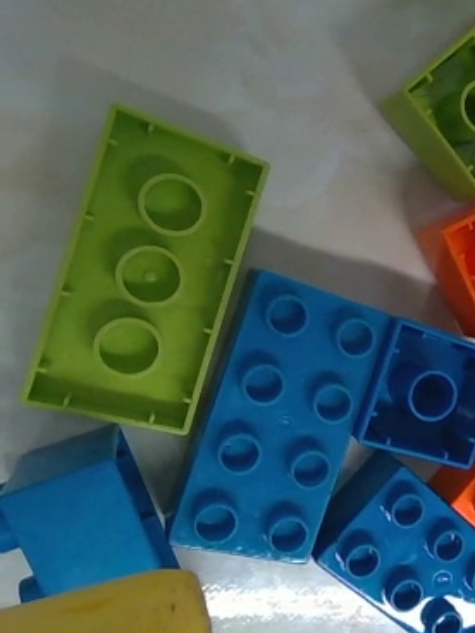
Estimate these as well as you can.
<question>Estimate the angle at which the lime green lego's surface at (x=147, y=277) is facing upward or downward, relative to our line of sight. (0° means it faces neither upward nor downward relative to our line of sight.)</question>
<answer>2° down</answer>
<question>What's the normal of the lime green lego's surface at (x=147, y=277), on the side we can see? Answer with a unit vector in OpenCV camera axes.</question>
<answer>[0.10, 0.08, -0.99]</answer>
